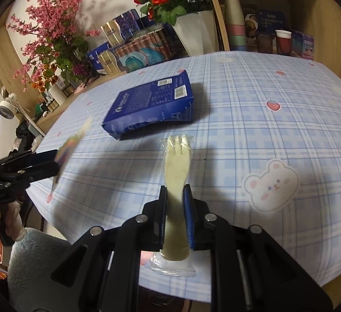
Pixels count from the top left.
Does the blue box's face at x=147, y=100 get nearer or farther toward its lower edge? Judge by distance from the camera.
nearer
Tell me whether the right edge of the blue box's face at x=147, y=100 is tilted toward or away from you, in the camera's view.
toward
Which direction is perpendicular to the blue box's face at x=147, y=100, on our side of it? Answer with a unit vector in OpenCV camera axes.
[-0.28, -0.61, -0.74]
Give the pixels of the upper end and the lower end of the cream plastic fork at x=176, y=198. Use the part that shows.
x=178, y=134 and x=174, y=260
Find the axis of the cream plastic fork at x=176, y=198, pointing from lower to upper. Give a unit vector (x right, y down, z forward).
[0.04, -0.86, 0.51]
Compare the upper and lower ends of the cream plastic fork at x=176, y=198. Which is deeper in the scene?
upper
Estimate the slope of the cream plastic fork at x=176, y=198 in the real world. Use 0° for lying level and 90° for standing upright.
6 degrees
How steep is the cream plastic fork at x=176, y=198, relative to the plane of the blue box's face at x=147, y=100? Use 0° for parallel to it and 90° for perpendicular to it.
8 degrees
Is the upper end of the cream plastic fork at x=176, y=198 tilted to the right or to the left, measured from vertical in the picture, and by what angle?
right by 1 degree
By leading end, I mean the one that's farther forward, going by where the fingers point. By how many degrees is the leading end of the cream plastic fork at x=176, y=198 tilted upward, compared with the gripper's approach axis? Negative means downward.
44
